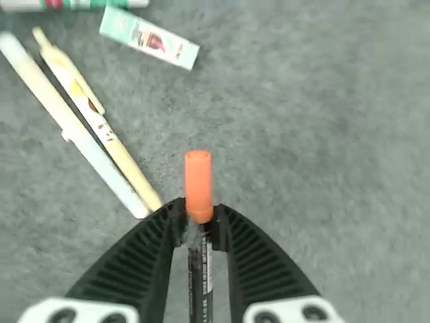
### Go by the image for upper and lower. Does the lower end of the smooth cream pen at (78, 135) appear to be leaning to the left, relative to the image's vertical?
no

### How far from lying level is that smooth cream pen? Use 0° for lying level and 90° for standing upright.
3 deg

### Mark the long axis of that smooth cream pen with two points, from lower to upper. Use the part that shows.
(144, 217) and (0, 33)

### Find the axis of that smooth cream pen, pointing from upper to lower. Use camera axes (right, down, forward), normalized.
[0.52, 0.80, 0.28]

